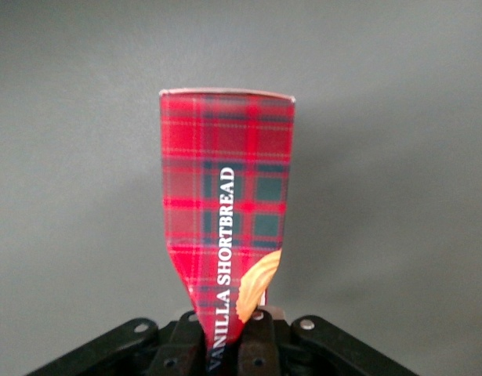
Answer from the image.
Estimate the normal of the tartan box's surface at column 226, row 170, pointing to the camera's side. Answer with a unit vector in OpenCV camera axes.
(0.10, 0.27, -0.96)
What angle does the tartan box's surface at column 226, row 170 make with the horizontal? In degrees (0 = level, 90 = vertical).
7 deg
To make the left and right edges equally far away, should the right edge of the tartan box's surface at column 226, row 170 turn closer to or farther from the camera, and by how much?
turn it closer to the camera by 3 deg
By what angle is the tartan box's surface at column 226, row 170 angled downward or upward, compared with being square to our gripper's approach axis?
down by 7 deg
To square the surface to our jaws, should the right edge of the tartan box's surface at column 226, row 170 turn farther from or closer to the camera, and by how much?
turn it closer to the camera by 7 deg
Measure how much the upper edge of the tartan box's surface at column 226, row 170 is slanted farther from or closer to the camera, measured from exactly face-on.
closer by 12 deg
